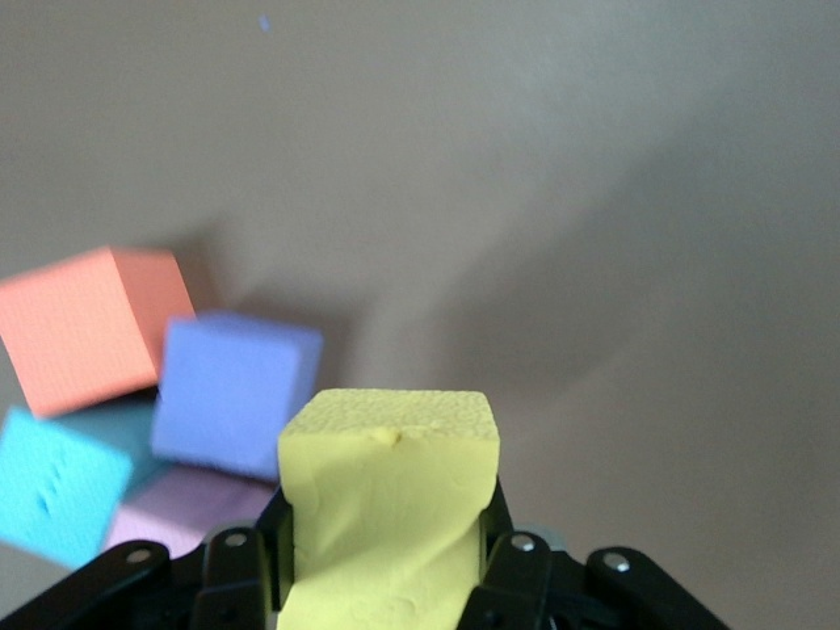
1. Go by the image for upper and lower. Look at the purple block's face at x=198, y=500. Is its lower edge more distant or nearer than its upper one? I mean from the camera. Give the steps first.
Normal (right, down, forward): [0.36, -0.93, -0.08]
Result: Nearer
